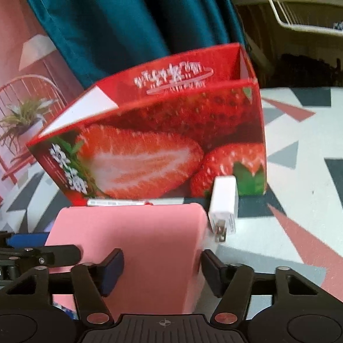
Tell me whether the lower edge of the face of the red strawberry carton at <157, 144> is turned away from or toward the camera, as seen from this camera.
Away.
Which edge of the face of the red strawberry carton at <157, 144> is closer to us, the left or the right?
Right.
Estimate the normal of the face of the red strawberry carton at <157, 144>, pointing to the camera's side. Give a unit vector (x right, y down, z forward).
(-0.24, 0.66, -0.72)
